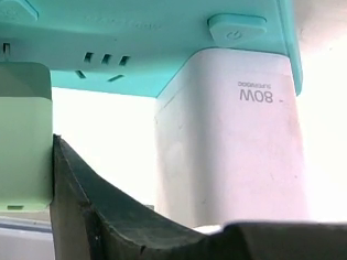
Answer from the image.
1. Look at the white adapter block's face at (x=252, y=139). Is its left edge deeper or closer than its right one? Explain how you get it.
Normal (right, down, forward): x=0.39, y=-0.27, z=-0.88
Result: closer
